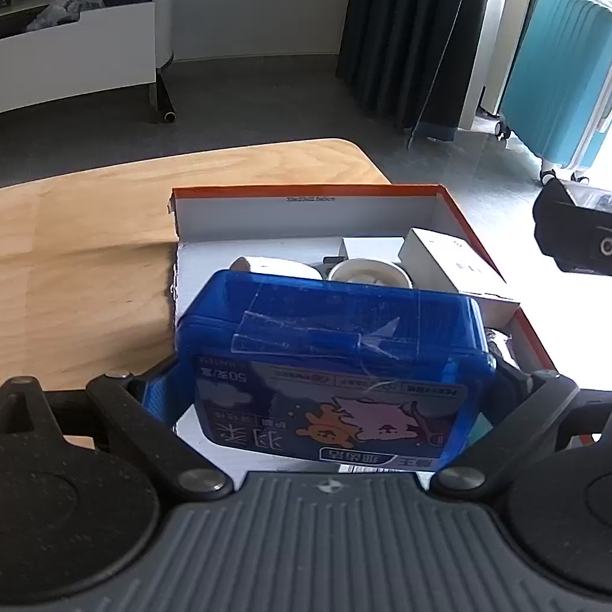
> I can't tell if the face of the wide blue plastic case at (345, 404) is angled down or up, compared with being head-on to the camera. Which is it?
Down.
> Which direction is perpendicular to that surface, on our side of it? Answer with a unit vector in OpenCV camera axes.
(-0.17, 0.50, -0.85)
